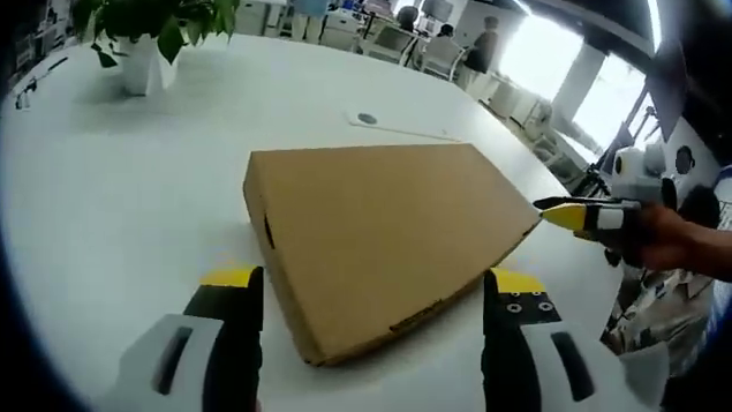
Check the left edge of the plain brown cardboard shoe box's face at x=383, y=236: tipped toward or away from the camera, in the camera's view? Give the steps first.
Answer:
Normal (right, down, forward): (0.31, -0.64, -0.70)
Result: Toward the camera.
